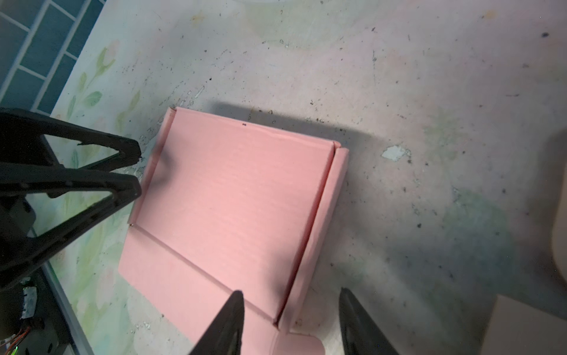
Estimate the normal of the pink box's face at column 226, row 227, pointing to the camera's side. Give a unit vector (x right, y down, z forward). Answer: [-0.39, -0.22, -0.89]
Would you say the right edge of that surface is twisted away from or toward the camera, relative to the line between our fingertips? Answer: toward
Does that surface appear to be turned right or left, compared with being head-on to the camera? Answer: left
